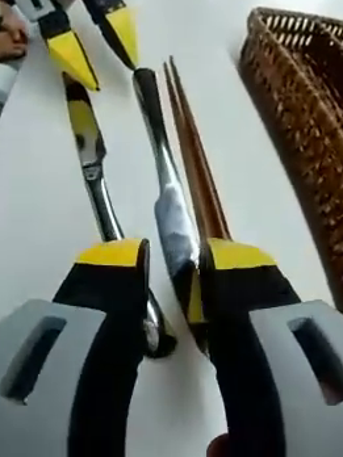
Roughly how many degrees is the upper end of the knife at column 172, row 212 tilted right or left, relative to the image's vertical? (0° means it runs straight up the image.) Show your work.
Ends: upper column 145, row 67; lower column 202, row 353
Result: 11° left
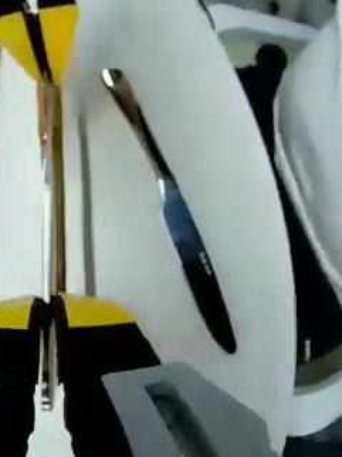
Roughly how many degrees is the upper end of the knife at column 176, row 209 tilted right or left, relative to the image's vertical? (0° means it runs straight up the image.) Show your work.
Ends: upper column 107, row 68; lower column 224, row 356
Result: 22° left
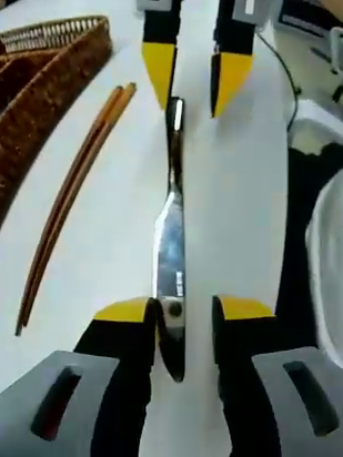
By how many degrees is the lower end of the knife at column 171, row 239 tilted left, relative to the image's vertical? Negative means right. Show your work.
Ends: lower column 168, row 380; upper column 176, row 97
Result: 2
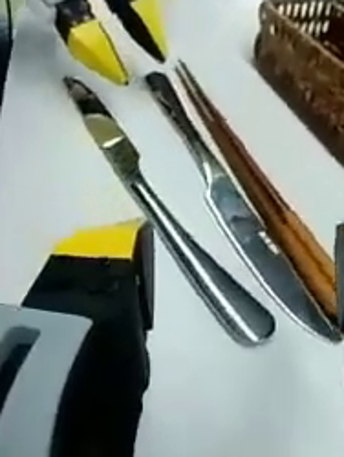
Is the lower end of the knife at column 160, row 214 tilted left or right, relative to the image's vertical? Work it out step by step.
Ends: lower column 262, row 342; upper column 72, row 74
Result: right
